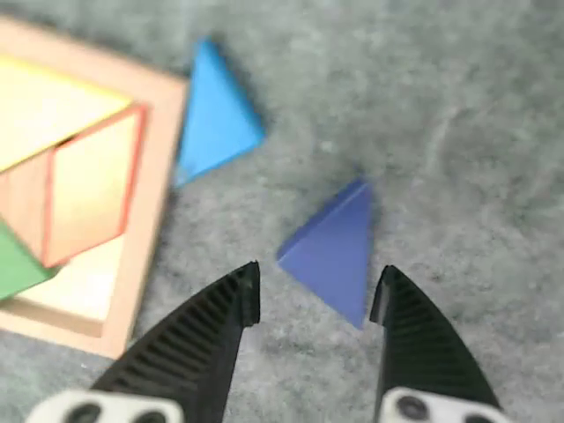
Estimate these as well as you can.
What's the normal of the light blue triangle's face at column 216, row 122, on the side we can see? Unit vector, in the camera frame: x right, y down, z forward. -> [-0.07, 0.43, -0.90]
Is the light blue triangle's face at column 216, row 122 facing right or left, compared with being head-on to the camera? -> left
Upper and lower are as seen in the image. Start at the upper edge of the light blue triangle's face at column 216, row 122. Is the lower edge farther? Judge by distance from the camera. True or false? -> true
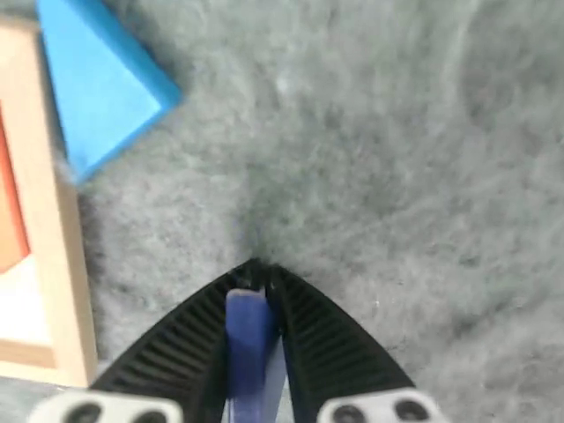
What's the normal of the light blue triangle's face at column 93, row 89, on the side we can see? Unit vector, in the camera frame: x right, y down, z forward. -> [-0.11, 0.57, -0.82]
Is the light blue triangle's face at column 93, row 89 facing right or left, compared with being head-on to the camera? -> left
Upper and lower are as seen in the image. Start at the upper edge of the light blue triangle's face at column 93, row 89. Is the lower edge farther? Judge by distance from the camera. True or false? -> true
